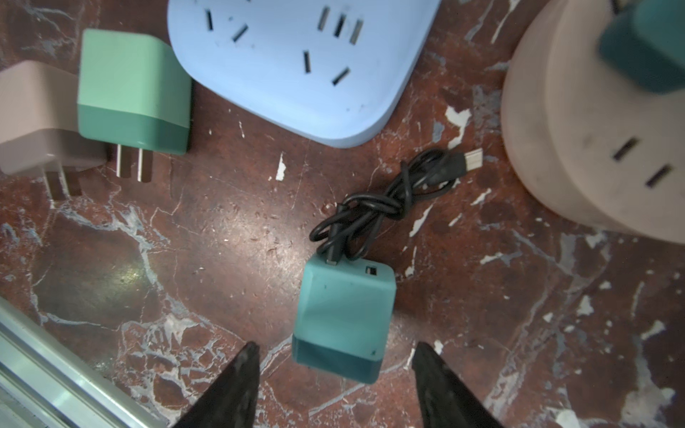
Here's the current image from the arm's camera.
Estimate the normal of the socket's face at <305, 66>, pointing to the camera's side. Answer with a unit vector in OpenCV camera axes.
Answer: x=-0.13, y=0.13, z=-0.98
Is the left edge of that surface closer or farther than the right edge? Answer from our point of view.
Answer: farther
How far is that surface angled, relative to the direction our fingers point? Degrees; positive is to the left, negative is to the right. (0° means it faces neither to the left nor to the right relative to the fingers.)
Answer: 11
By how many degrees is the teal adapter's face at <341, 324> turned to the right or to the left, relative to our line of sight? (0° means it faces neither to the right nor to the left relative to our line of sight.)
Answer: to the left by 9 degrees
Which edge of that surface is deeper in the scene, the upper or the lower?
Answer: the lower edge
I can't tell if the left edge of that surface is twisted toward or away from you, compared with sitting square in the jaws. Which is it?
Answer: away from me
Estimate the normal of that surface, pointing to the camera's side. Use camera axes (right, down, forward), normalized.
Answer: x=-0.13, y=0.09, z=-0.99
